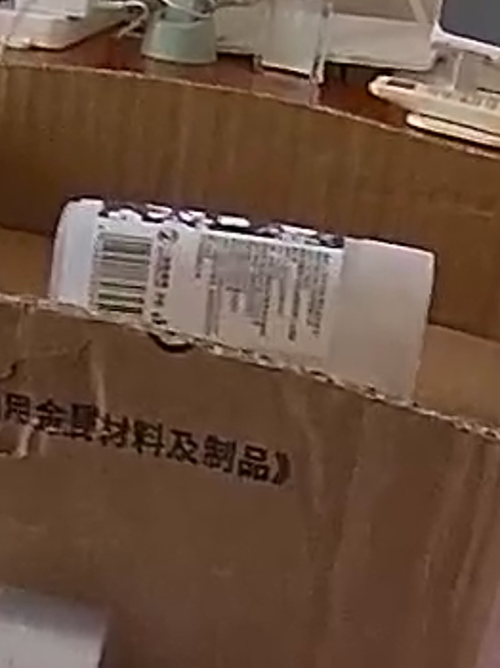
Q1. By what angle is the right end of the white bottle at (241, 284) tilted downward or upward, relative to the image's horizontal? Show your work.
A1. Ends: right (428, 332); left (52, 245)
Result: Downward by 13°.

